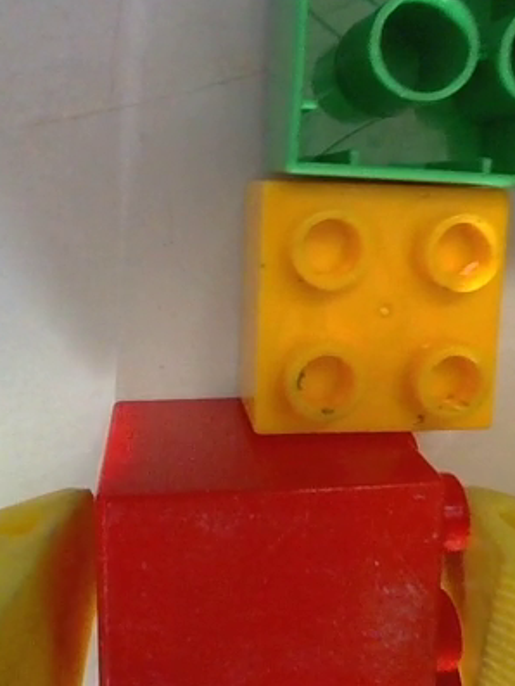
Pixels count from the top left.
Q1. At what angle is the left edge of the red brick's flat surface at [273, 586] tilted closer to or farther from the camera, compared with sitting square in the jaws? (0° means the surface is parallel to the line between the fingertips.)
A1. 8 deg closer

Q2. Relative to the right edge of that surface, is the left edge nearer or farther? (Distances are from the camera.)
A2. nearer

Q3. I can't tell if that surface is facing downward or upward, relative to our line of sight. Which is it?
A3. down

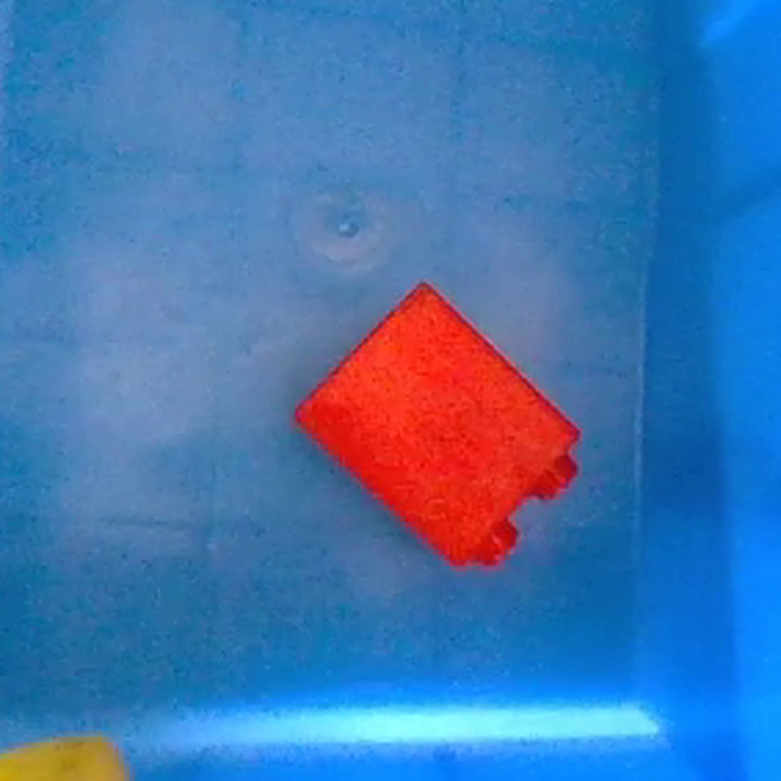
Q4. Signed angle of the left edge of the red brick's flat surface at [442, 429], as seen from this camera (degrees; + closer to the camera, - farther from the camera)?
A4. 6

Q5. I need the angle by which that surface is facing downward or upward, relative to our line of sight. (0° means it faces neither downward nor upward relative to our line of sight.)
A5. 0 deg

